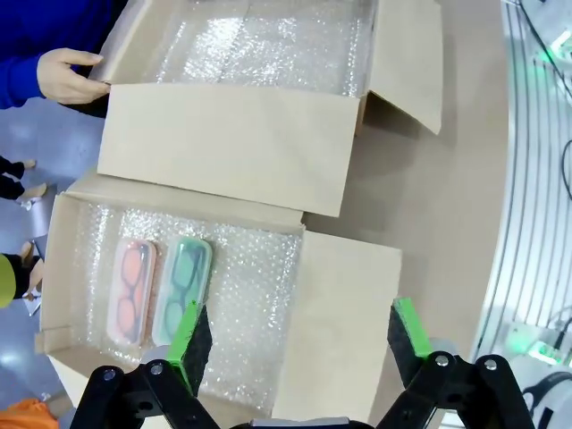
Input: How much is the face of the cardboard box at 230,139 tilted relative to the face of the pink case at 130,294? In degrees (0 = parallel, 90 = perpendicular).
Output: 8°
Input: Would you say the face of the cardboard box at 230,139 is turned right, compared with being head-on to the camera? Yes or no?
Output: no
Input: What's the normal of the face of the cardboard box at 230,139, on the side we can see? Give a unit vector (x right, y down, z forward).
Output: x=-0.21, y=-0.03, z=-0.98
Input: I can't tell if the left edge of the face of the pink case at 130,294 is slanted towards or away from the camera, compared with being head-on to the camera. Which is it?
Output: away
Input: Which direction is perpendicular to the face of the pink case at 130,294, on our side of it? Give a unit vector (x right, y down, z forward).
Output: x=-0.15, y=-0.15, z=-0.98
